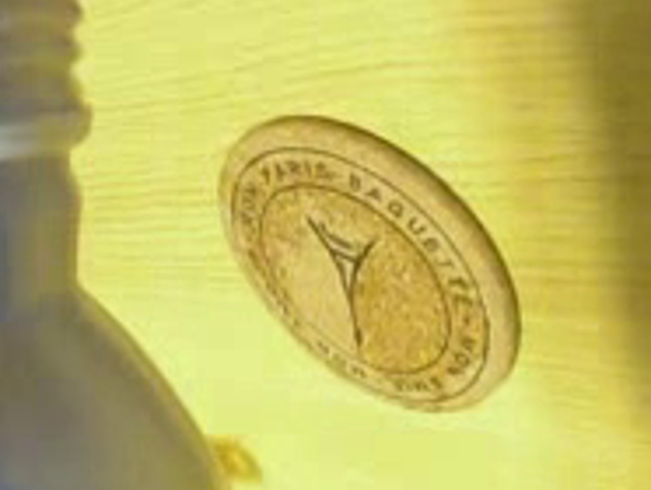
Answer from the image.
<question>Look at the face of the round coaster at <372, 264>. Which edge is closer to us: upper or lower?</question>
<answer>The upper edge.</answer>
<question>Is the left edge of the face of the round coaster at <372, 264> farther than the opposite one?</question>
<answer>Yep.</answer>
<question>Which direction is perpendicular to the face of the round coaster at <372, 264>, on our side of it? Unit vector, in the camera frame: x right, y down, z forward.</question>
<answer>x=-0.61, y=0.54, z=-0.58</answer>
